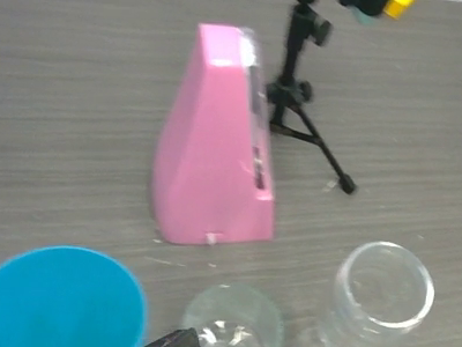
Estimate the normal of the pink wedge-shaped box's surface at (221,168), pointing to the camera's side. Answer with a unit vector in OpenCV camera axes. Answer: x=0.12, y=0.72, z=-0.68
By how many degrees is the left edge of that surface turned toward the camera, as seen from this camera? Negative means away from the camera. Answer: 9
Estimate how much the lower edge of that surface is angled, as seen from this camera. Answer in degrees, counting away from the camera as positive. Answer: 46
